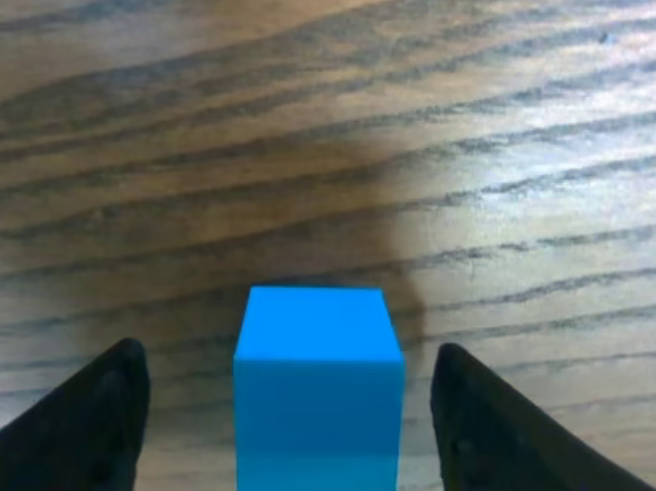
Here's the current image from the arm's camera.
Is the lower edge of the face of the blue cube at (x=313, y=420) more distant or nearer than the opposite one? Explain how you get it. Normal (right, down, forward): [0.07, 0.24, -0.97]
Result: more distant
